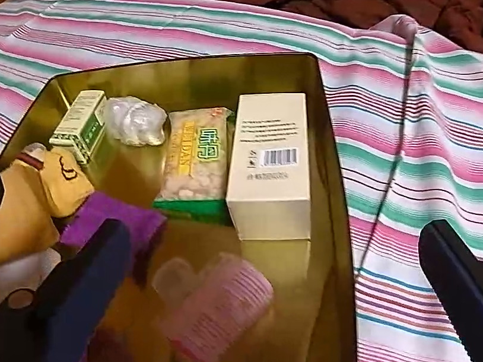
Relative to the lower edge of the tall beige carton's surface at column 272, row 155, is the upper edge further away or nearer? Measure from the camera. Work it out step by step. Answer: Normal (right, down, forward): (-0.16, -0.58, -0.80)
Result: Further away
